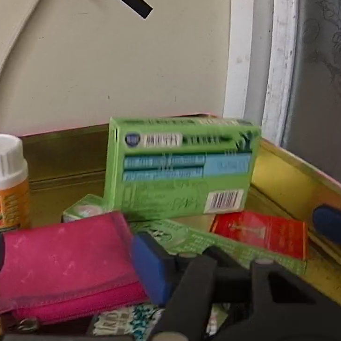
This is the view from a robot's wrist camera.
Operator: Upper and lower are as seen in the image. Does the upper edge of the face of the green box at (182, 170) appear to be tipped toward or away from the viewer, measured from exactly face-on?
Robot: toward
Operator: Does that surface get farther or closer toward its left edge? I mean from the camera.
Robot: closer
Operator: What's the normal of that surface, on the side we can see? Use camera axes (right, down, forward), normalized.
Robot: [0.36, 0.43, -0.83]
